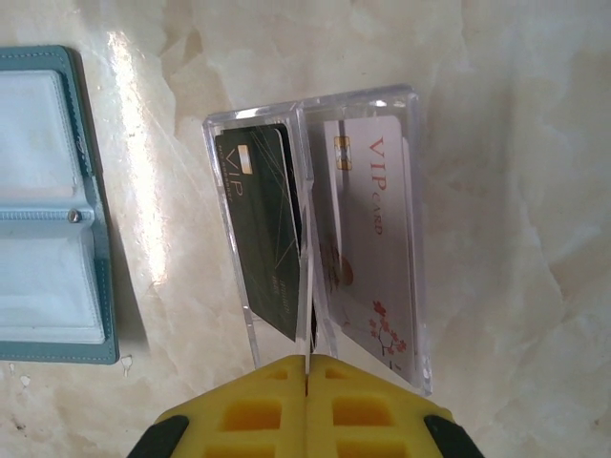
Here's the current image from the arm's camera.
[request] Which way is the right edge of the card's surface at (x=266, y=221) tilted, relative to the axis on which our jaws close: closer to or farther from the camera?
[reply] closer
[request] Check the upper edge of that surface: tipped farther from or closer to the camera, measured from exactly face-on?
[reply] closer
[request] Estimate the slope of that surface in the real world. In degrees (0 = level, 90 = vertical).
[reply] 44°
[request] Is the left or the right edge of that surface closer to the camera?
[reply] right
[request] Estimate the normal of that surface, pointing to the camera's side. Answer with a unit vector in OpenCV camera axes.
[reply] (-0.76, 0.29, -0.58)
